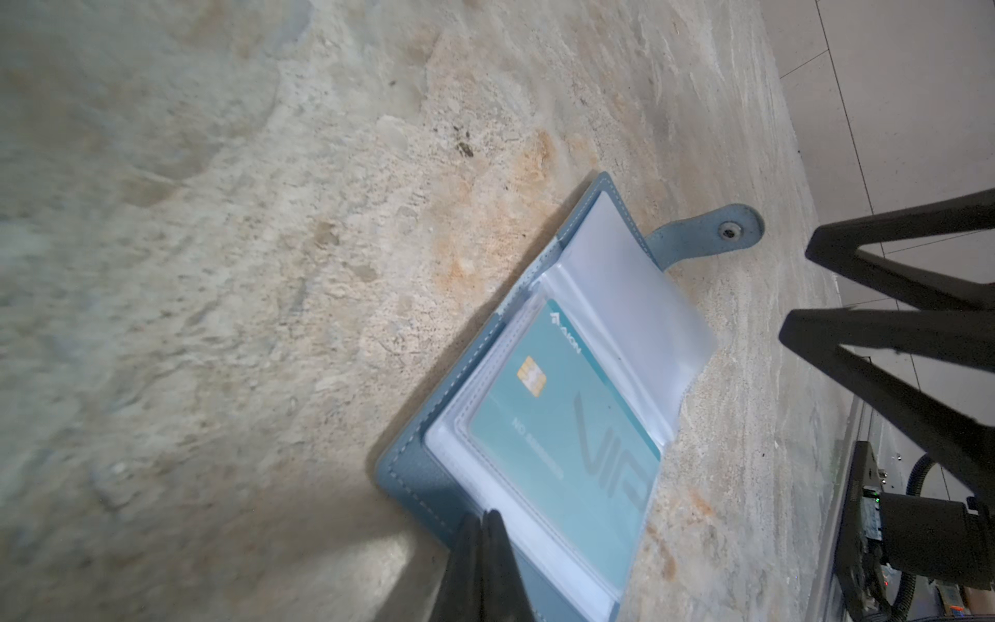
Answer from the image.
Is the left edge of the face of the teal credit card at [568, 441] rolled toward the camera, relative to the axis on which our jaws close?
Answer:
Yes.
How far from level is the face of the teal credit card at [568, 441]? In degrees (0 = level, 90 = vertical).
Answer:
2 degrees.
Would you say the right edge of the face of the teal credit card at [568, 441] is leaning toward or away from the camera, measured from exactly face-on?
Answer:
Away from the camera.
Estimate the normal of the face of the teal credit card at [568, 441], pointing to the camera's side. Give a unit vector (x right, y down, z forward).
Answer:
(0.60, -0.18, -0.78)
